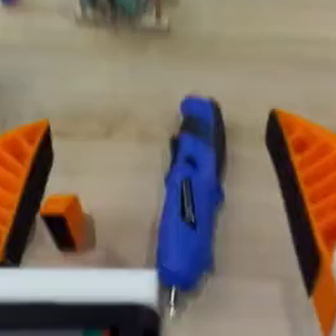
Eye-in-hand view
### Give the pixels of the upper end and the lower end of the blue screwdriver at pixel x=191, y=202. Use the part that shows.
x=207, y=97 and x=173, y=316

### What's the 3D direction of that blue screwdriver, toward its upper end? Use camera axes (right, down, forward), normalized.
[0.17, -0.83, 0.53]

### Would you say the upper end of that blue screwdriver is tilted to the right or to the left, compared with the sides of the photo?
to the right

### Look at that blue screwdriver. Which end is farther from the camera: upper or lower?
the upper end

